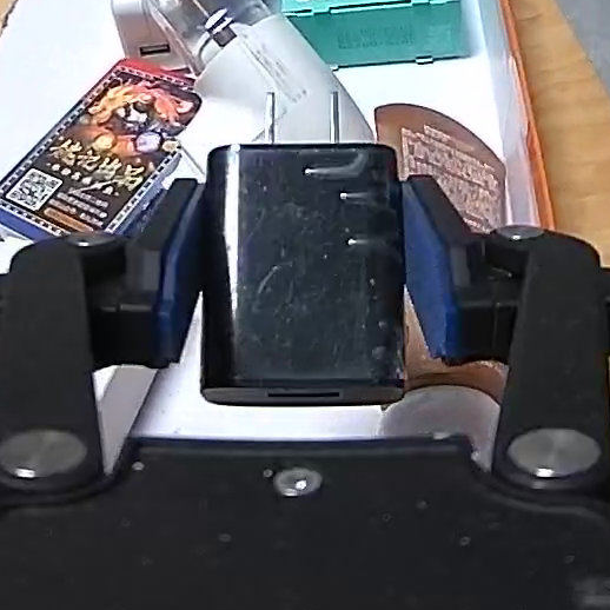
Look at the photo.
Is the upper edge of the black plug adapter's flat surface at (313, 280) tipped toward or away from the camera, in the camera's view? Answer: Away.
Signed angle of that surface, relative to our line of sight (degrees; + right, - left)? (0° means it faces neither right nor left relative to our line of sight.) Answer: 0
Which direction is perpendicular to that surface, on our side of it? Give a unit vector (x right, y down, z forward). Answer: [-0.02, -0.18, -0.98]
